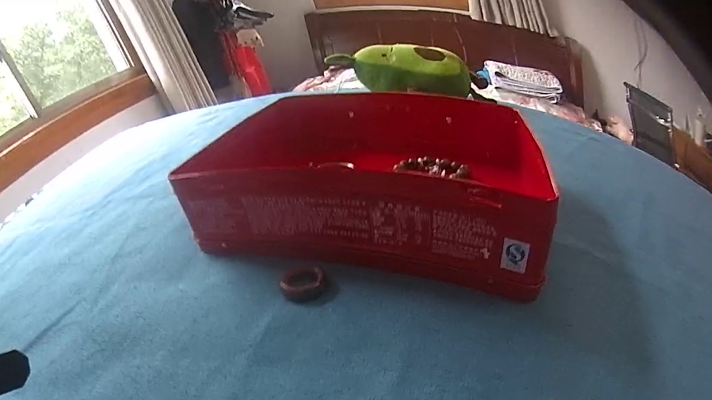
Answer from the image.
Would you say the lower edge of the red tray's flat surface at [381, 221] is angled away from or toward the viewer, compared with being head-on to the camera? away
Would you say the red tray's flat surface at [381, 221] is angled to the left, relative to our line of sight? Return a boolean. true
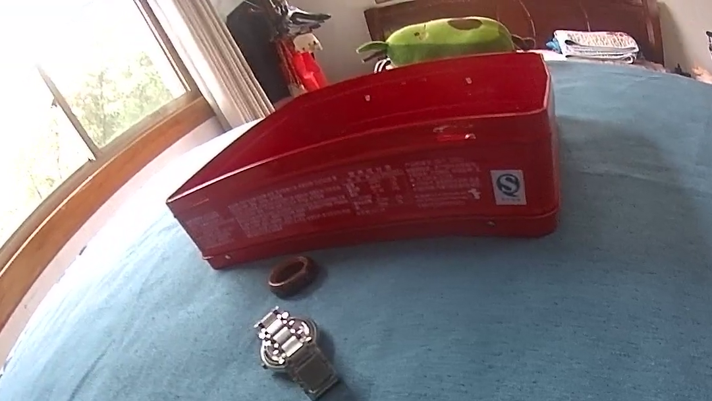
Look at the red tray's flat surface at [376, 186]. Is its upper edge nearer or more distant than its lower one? nearer
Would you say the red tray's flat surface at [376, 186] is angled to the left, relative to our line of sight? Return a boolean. true
